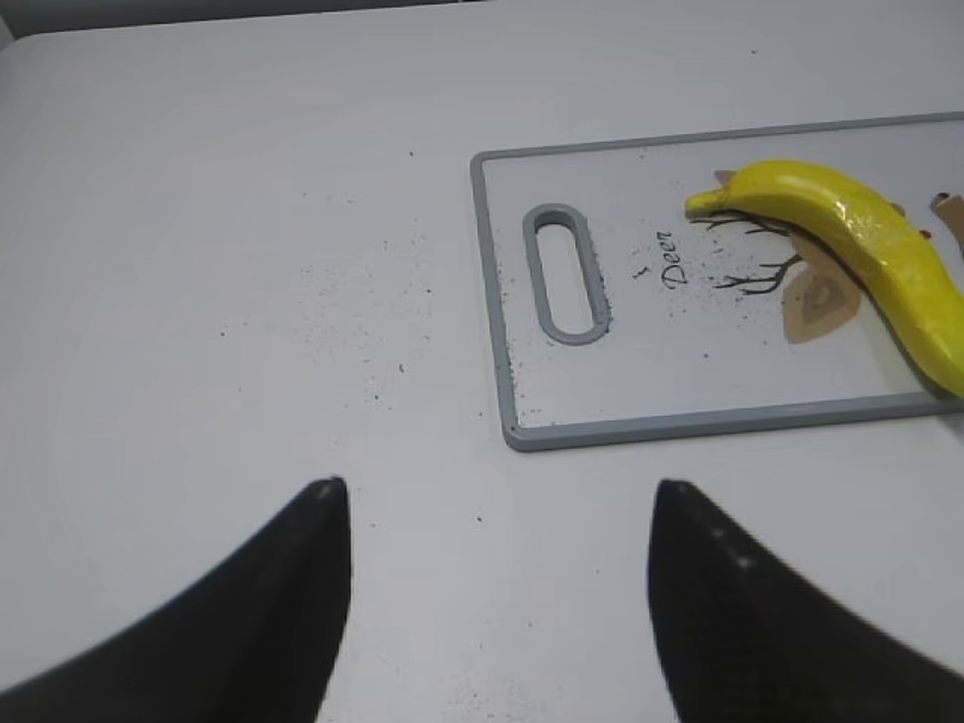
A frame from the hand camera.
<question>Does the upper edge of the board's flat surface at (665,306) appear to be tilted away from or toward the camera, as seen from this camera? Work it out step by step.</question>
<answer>Normal (right, down, forward): x=-0.03, y=-0.58, z=-0.82
Result: Away.</answer>
